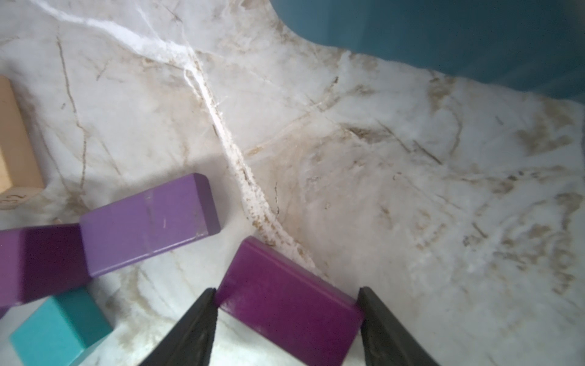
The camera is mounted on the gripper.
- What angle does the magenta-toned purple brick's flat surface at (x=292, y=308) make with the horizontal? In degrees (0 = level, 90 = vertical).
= 1 deg
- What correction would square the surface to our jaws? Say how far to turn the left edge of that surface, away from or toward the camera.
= turn it toward the camera by 5 deg
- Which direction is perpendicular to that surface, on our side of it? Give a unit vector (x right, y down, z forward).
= [-0.07, -0.09, -0.99]
